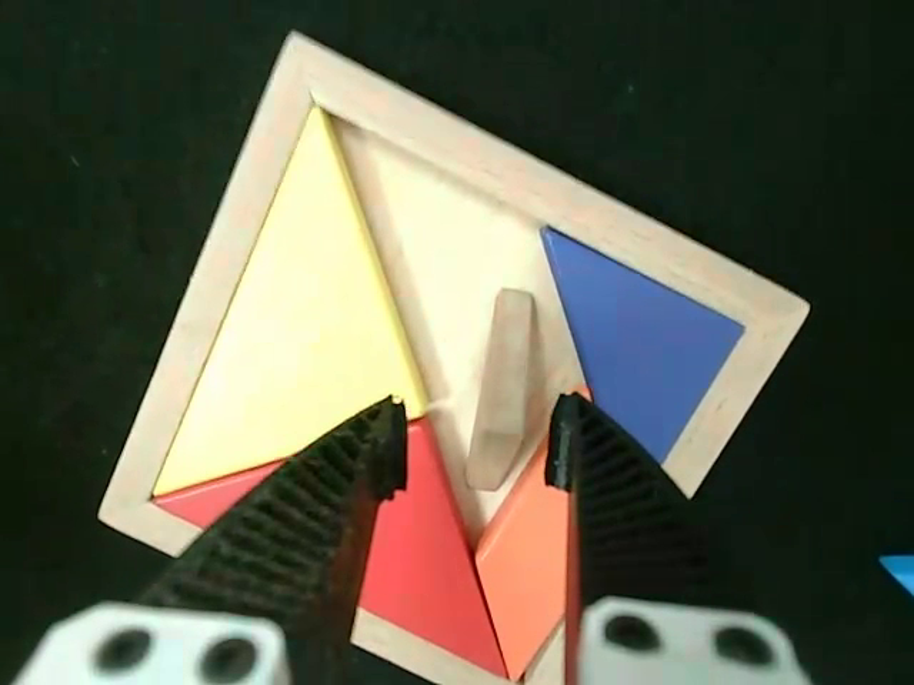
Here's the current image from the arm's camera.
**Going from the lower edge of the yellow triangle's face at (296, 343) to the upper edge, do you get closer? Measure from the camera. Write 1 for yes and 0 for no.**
1

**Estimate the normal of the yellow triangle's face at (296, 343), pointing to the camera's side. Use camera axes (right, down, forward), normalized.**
[-0.04, 0.20, -0.98]

